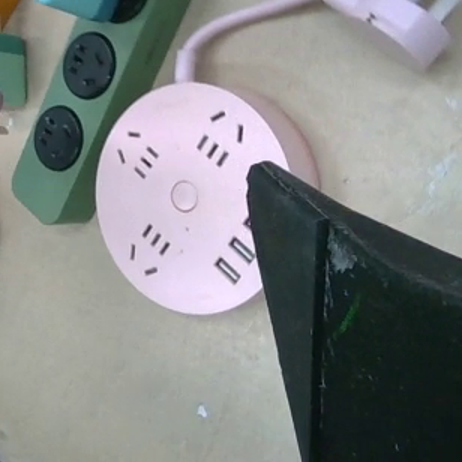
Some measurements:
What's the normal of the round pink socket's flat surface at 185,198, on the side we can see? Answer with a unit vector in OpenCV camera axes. (-0.46, 0.11, -0.88)
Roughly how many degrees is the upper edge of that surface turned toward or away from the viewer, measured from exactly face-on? toward the viewer by 4°
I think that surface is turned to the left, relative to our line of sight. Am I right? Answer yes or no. yes
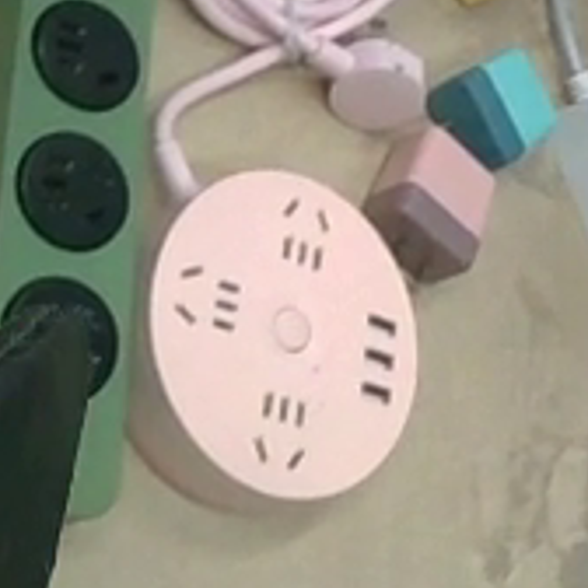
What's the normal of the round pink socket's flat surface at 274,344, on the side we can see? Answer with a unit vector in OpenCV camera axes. (0.61, -0.21, -0.77)
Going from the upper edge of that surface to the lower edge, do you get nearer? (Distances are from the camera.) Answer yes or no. yes
